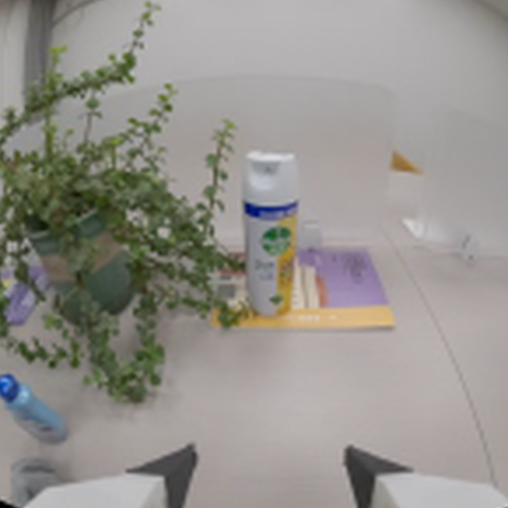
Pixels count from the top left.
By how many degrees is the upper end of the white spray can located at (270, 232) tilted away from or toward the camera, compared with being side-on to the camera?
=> 27° toward.
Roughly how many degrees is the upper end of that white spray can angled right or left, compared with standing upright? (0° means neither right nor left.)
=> 0°.
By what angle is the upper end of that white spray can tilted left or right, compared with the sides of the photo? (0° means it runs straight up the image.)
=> 0°.
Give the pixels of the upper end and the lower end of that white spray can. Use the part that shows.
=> (270, 152) and (269, 313)
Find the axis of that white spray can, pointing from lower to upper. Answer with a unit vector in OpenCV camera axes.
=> [-0.02, -0.87, -0.49]
